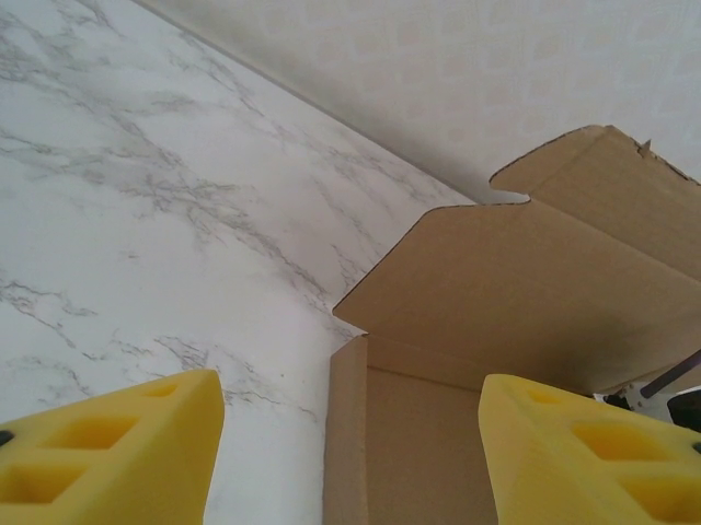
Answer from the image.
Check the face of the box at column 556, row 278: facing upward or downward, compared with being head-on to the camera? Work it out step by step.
Normal (right, down, forward): [0.02, 0.80, -0.60]
Result: down
